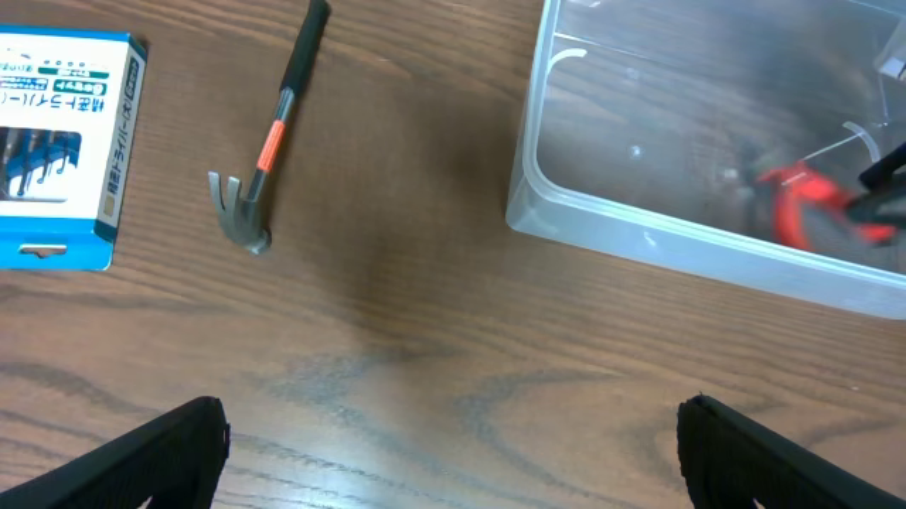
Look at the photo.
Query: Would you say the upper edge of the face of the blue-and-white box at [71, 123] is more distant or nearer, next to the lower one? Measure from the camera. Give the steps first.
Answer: Normal (right, down, forward): [0.14, -0.22, -0.96]
Result: more distant
